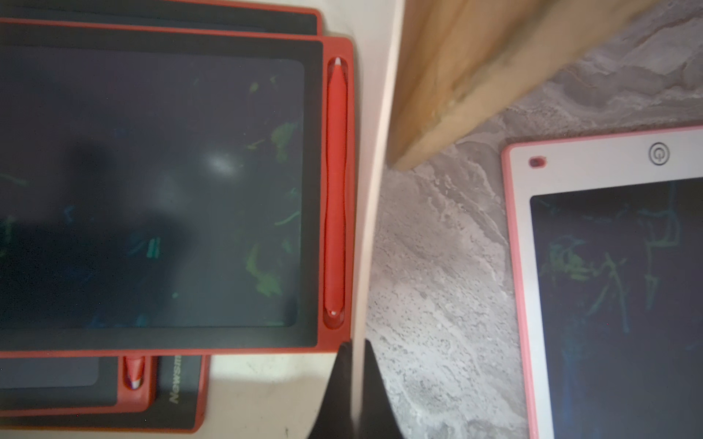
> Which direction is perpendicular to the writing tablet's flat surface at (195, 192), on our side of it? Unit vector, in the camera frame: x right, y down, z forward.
(0.14, -0.02, -0.99)
